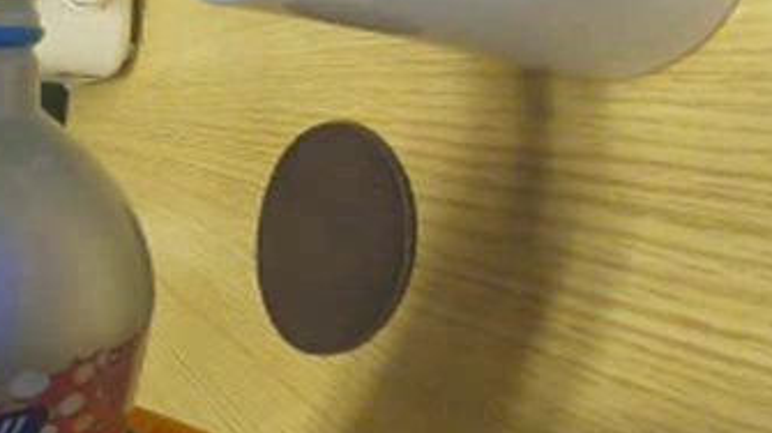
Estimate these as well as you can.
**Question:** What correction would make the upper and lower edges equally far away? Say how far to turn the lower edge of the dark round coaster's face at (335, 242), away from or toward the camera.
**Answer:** 0 degrees.

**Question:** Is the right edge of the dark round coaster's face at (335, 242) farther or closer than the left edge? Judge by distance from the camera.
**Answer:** Closer.

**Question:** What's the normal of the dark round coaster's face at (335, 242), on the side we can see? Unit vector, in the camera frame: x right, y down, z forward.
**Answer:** [-0.79, -0.01, -0.62]

